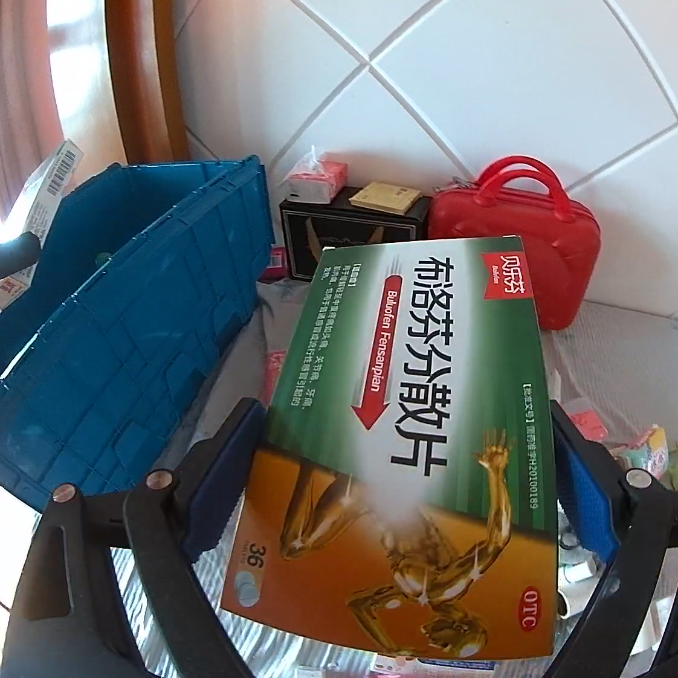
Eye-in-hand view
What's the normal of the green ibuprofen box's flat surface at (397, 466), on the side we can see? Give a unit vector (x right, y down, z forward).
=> x=-0.24, y=-0.58, z=-0.78
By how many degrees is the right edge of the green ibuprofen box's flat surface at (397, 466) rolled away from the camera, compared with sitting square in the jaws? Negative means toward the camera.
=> -7
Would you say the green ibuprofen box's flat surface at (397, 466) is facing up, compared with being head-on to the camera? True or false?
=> True
